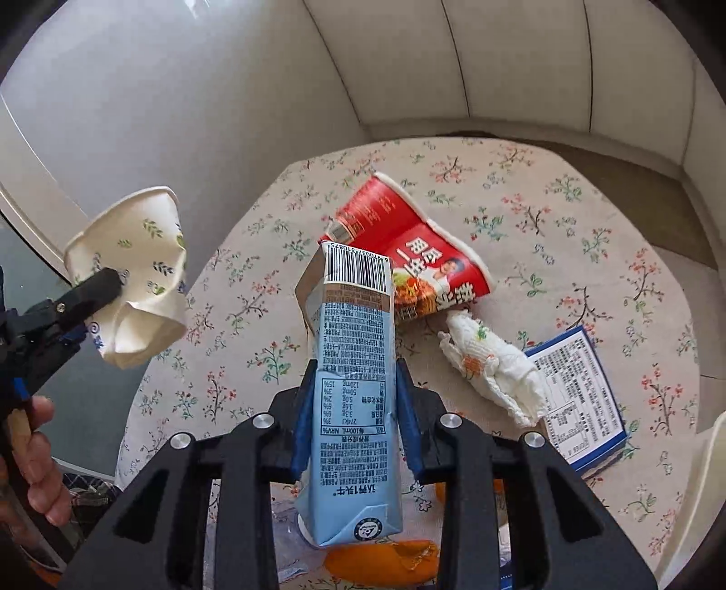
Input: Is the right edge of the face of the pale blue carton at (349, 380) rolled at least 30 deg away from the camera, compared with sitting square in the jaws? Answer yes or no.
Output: no
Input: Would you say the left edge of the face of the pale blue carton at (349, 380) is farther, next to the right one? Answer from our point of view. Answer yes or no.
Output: no
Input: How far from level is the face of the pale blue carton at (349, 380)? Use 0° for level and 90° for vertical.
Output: 39 deg
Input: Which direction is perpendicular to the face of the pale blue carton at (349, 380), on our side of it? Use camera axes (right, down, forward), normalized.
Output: (0.34, -0.37, -0.87)
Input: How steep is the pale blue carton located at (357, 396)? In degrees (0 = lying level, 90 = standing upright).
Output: 9 deg
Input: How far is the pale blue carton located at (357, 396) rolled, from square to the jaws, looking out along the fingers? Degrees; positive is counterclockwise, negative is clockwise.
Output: 0
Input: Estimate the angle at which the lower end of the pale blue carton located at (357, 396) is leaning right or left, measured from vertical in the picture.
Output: 0 deg
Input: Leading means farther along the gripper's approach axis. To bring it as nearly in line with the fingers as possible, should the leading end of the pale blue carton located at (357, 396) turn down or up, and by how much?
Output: turn it down by 53 deg
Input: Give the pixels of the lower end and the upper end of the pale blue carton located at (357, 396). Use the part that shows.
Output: (357, 546) and (356, 242)
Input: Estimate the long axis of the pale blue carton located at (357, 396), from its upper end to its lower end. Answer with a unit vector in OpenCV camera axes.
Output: (0.01, 0.92, -0.40)
